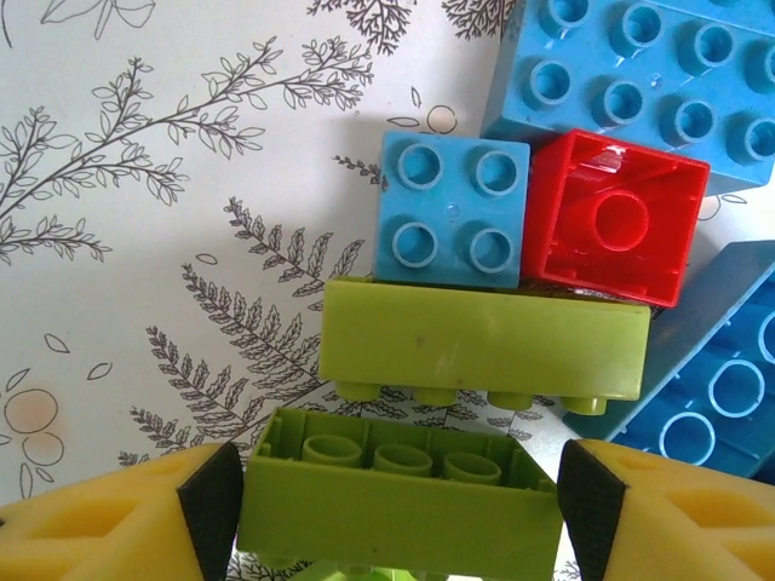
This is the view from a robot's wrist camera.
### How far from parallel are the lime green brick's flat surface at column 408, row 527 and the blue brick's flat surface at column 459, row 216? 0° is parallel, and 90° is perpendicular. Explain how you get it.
Normal (right, down, forward): [0.01, 0.03, -1.00]
Other normal: [0.06, 0.03, -1.00]
Result: 3°

